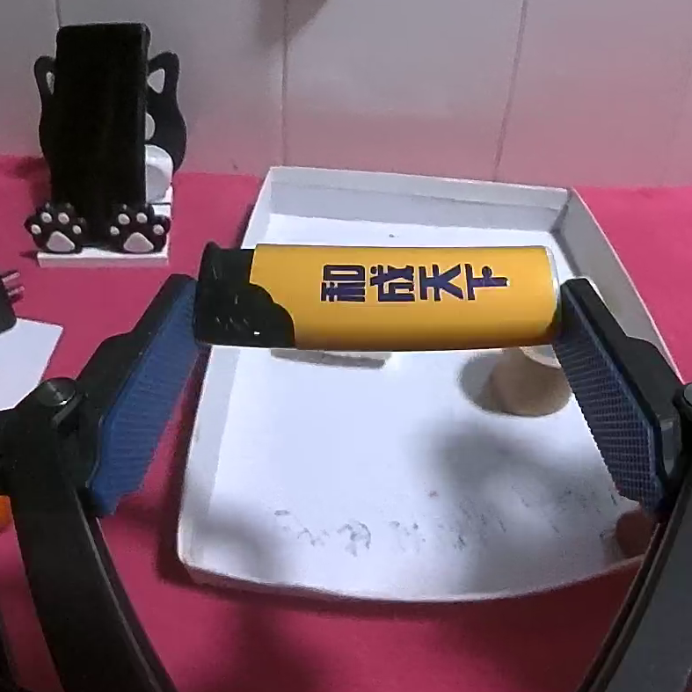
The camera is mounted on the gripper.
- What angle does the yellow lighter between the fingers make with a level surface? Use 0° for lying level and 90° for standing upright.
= 4 degrees
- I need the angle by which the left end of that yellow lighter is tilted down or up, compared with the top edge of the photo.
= 1 degree up
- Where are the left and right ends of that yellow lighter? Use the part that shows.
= (195, 292) and (557, 297)
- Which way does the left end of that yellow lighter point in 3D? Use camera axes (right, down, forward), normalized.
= (-1.00, -0.02, 0.03)
